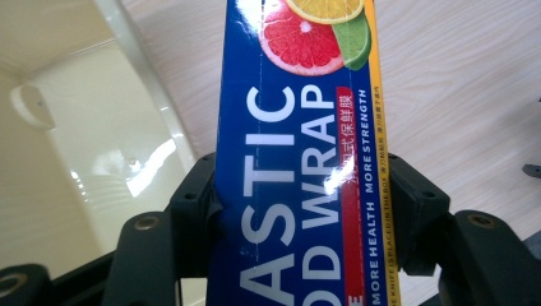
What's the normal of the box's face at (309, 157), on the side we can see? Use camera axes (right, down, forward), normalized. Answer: x=0.00, y=-0.25, z=-0.97
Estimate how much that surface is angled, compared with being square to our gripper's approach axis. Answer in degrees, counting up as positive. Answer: 32
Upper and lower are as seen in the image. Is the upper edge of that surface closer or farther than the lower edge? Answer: Farther
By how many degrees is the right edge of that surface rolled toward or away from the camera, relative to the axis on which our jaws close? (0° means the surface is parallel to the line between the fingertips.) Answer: 0°
